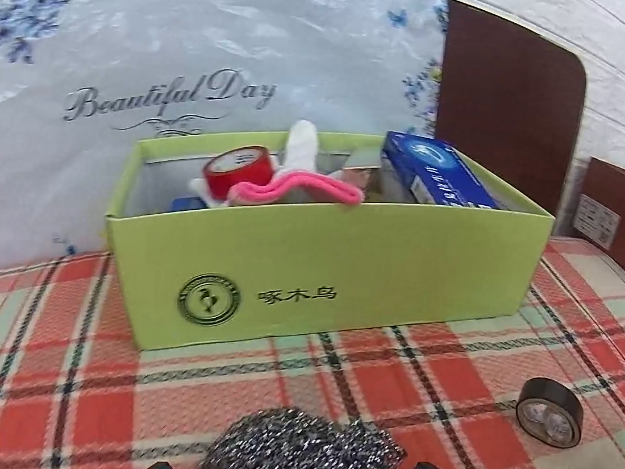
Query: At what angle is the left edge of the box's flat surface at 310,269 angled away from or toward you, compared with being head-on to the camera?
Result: Toward by 17 degrees
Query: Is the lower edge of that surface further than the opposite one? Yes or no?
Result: Yes
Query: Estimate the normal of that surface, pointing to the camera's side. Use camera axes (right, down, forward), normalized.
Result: [0.25, 0.48, -0.84]
